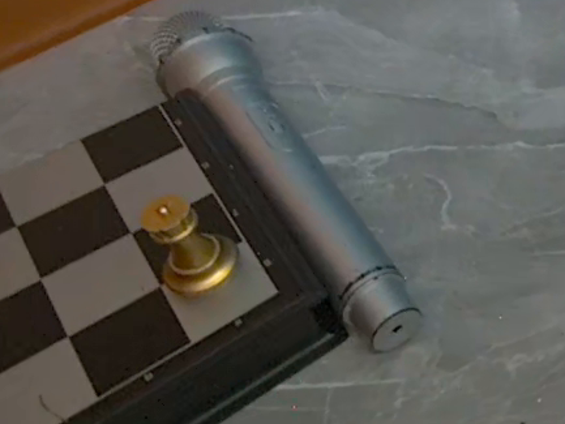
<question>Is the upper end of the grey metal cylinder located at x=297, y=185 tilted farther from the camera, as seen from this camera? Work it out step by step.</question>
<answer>Ends: upper x=178, y=14; lower x=405, y=341
Axis, lower to upper (right, down, forward): [-0.42, -0.66, 0.62]
Result: Yes.</answer>
